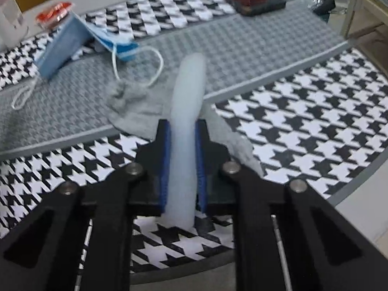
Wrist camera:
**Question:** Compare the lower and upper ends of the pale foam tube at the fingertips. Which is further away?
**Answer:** The upper end.

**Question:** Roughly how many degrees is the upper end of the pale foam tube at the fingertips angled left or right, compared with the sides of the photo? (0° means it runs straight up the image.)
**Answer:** Right by 2 degrees.

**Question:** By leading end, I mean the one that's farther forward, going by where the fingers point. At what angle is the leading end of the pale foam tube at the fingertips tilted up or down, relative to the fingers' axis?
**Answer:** Up by 44 degrees.

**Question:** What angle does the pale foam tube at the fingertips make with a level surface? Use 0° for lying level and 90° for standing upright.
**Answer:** 13 degrees.

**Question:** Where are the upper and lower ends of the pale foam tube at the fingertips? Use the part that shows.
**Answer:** (187, 52) and (180, 231)

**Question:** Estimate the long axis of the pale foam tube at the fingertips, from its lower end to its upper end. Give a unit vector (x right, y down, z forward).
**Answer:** (0.02, -0.98, 0.19)

